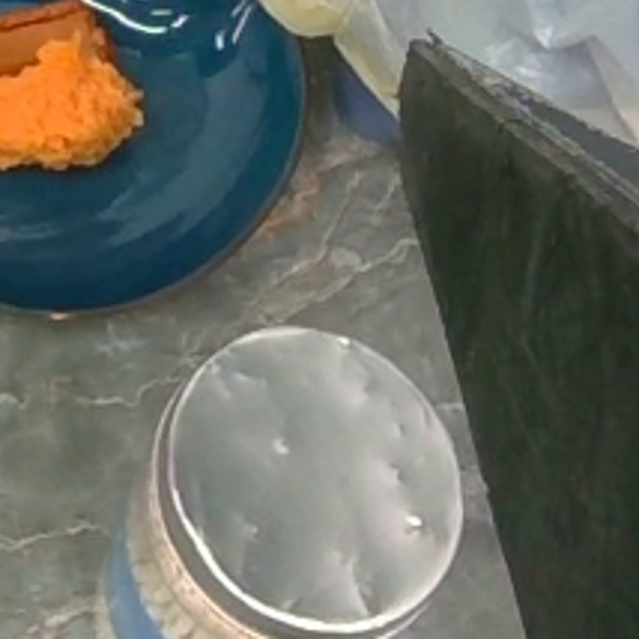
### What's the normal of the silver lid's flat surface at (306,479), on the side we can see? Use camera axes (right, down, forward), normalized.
(0.19, -0.33, -0.92)

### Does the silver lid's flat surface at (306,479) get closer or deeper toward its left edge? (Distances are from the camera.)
closer

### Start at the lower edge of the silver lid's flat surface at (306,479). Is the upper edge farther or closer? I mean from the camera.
farther

